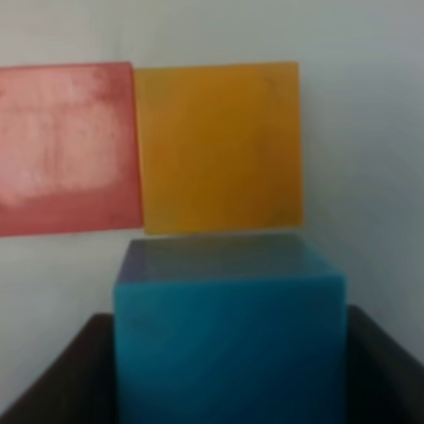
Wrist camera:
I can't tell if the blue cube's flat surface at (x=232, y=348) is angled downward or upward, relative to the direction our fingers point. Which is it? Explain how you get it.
Normal (right, down, forward): [0.08, 0.12, -0.99]
Fingers: [-0.03, -0.41, 0.91]
Result: up
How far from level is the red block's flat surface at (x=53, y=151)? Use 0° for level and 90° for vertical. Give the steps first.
Normal (right, down, forward): [0.07, 0.06, -1.00]
Up: [0.10, 0.07, -0.99]
Result: 2°
